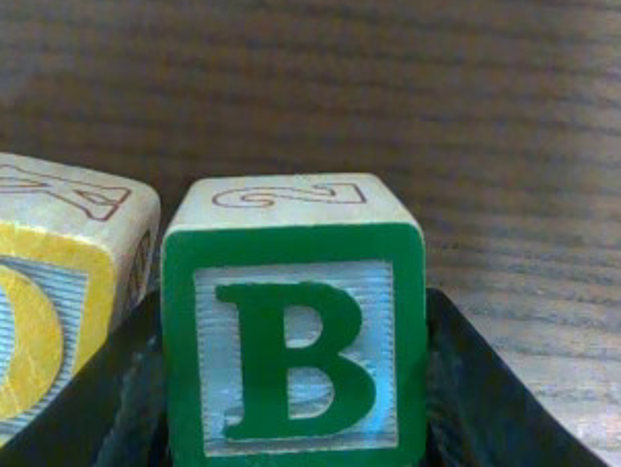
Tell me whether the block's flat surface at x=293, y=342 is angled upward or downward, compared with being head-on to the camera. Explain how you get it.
Normal (right, down, forward): x=0.08, y=0.26, z=-0.96
Result: Down
